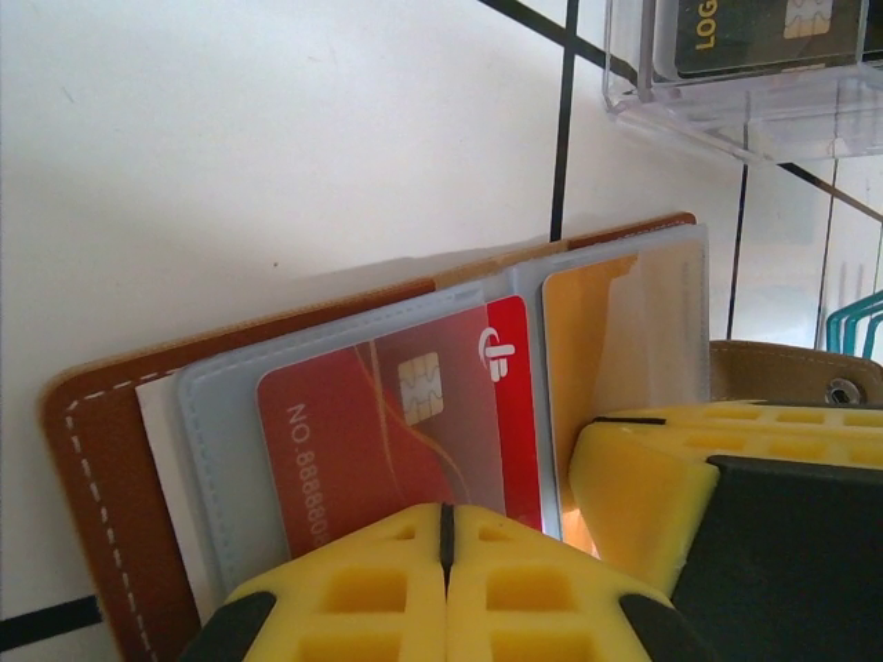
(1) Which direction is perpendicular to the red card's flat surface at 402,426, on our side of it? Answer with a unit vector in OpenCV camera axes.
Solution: x=0.65, y=0.09, z=-0.76
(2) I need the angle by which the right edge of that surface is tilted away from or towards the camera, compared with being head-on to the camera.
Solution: Away from the camera by 37 degrees.
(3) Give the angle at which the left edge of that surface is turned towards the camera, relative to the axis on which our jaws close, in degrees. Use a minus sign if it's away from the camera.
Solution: 40
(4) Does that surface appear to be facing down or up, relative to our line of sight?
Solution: Down.
